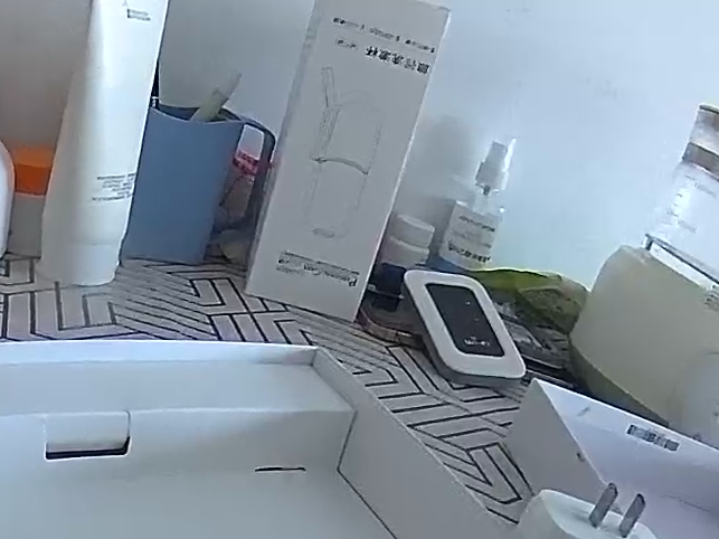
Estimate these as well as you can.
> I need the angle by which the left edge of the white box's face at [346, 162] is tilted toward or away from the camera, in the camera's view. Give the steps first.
Normal (right, down, forward): (0.10, 0.29, -0.95)
Result: 6° toward the camera.
